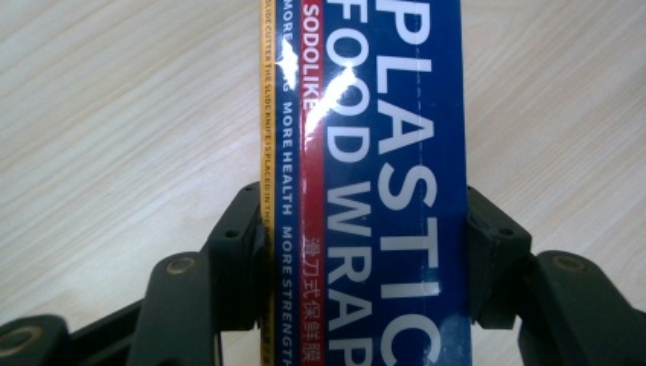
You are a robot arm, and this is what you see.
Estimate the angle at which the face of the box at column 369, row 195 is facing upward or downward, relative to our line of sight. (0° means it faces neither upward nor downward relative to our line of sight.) 2° up.
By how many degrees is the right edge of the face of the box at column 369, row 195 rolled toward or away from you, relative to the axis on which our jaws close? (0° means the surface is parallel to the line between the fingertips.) 6° away.
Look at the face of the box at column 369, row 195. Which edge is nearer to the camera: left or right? Left.
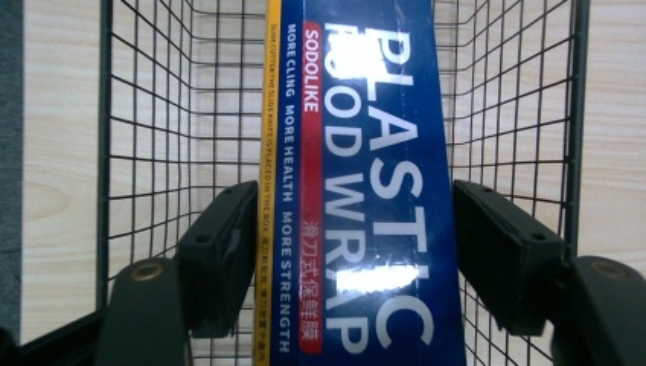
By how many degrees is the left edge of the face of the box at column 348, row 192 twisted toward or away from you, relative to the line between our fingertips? 5° toward.
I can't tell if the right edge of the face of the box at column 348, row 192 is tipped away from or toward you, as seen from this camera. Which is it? Away.
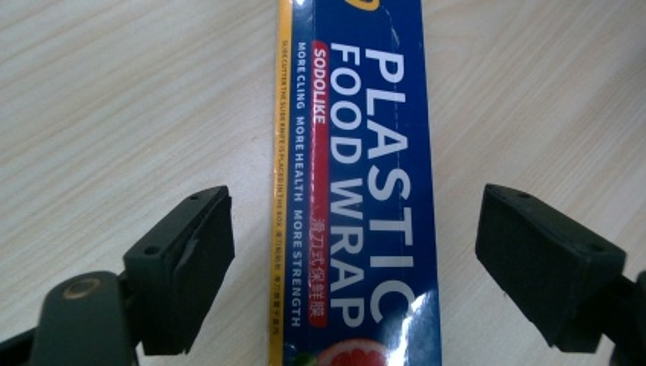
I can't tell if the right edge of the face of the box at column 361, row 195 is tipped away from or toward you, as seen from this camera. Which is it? Away.
